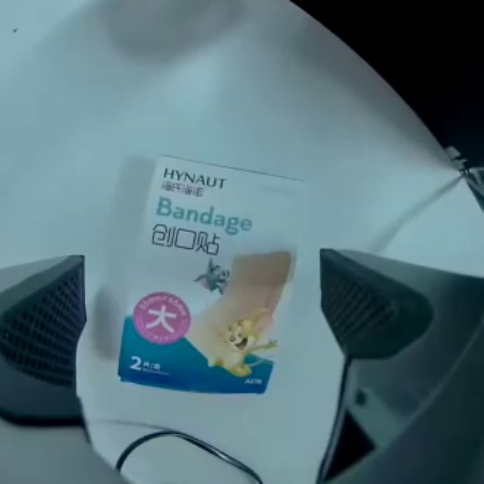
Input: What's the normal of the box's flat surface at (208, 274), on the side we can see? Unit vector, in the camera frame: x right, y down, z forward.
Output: (0.23, 0.16, -0.96)
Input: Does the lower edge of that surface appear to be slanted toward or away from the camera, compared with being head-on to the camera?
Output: away from the camera
